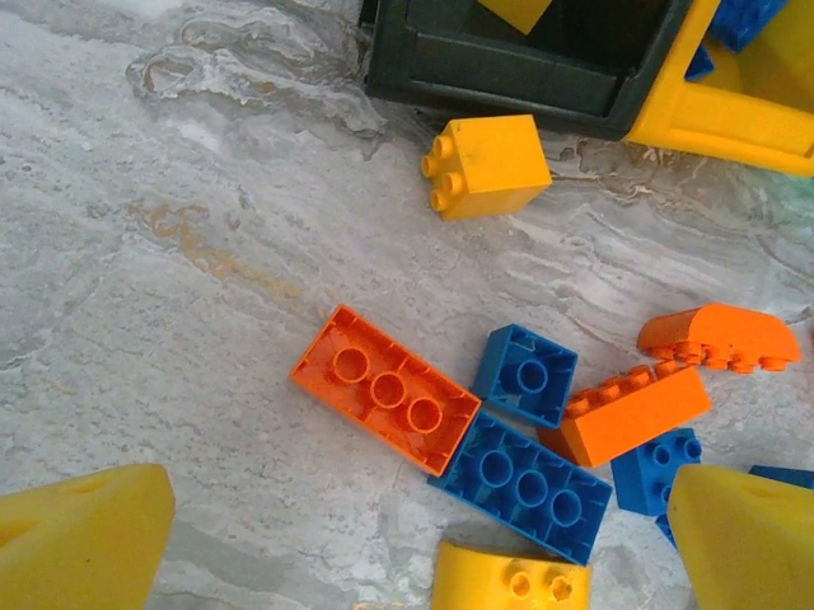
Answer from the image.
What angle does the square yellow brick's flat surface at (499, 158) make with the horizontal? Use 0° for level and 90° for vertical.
1°
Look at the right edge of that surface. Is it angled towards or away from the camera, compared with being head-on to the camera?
Away
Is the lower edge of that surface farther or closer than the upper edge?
Closer
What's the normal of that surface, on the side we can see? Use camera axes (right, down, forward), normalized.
[0.26, -0.20, -0.94]
